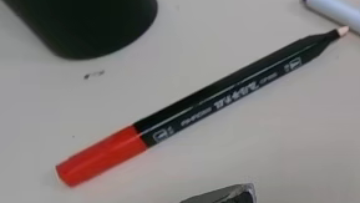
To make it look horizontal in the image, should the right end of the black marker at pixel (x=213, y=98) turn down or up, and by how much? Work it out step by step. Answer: Ends: right (x=347, y=27); left (x=61, y=179)
Result: Turn it down by 28°
